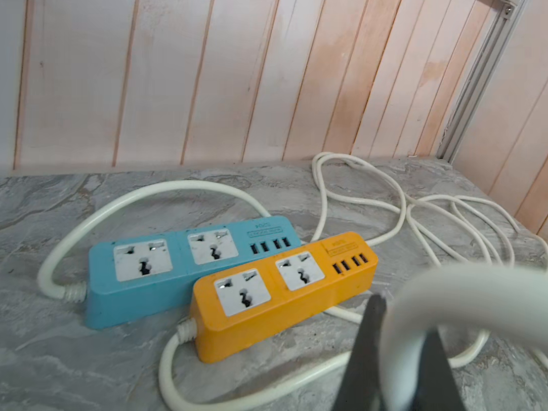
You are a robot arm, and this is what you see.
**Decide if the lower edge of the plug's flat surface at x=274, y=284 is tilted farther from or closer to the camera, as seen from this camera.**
closer to the camera

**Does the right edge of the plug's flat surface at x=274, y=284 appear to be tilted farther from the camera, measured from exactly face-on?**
yep

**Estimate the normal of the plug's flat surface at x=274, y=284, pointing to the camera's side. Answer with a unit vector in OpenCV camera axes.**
x=0.15, y=-0.78, z=-0.60

